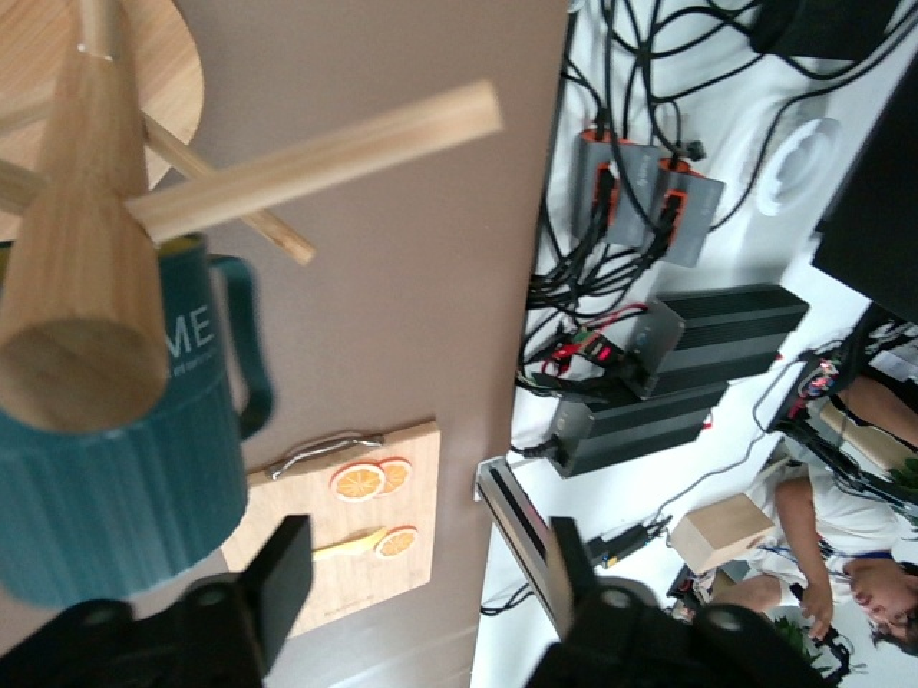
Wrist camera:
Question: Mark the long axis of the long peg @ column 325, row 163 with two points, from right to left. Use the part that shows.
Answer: column 500, row 105 and column 137, row 227

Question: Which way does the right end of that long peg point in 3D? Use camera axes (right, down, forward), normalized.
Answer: [0.96, -0.27, -0.11]

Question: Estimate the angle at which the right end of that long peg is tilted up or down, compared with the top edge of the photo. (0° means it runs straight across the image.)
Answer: up by 18°

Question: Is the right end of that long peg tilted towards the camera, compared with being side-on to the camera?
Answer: yes

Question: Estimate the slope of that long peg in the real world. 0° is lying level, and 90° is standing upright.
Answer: 19°

